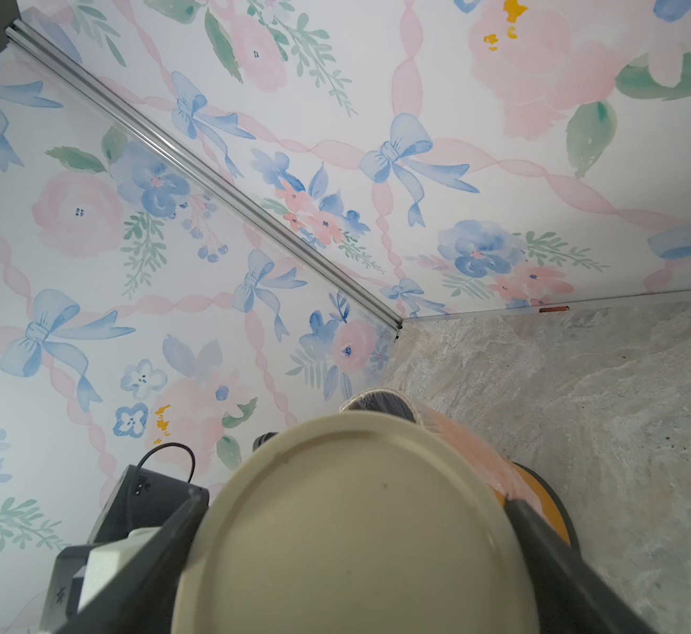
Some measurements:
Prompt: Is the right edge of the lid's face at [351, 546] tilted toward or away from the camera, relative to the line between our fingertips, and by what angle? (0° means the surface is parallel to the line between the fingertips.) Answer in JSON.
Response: {"direction": "toward", "degrees": 3}

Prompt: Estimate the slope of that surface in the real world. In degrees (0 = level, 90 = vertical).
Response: 50°

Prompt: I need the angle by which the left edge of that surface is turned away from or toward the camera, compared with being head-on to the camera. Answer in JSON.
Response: {"direction": "away", "degrees": 5}

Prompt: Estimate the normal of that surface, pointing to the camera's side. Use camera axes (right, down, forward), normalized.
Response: x=-0.10, y=-0.44, z=-0.89

